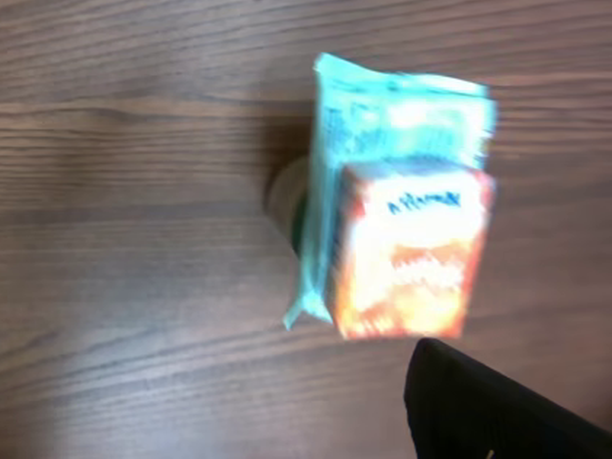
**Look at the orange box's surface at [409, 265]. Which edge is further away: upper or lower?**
The lower edge

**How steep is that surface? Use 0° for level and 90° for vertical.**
7°

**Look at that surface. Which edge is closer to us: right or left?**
The left edge

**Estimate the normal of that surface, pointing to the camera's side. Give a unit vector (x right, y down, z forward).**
(0.25, 0.39, -0.89)

